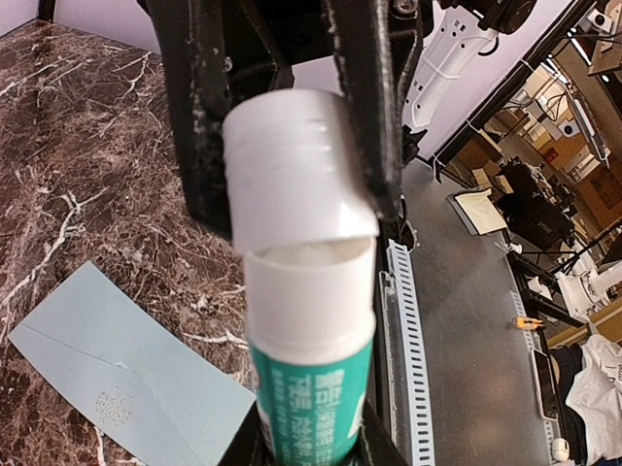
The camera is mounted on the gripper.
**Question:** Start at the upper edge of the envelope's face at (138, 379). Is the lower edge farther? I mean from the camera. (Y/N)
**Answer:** N

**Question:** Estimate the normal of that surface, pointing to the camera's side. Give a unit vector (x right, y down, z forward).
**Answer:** x=0.47, y=-0.57, z=-0.67

